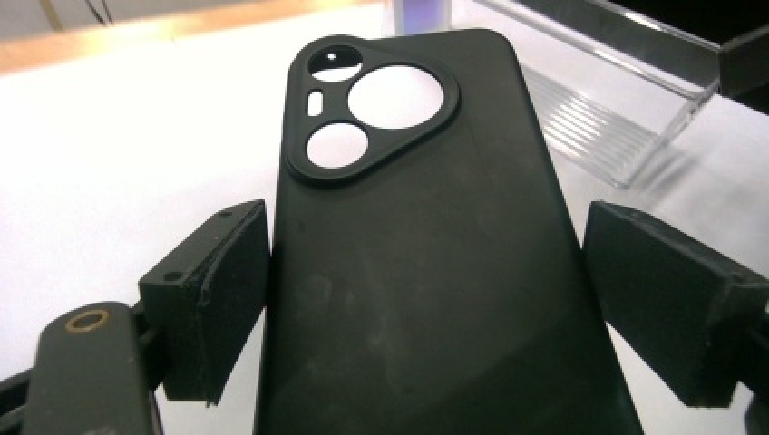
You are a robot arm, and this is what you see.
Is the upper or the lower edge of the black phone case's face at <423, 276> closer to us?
Lower.

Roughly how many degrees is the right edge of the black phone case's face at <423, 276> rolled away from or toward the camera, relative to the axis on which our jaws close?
Toward by 5°.

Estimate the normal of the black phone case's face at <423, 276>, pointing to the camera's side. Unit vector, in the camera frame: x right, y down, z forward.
x=-0.08, y=-0.45, z=-0.89

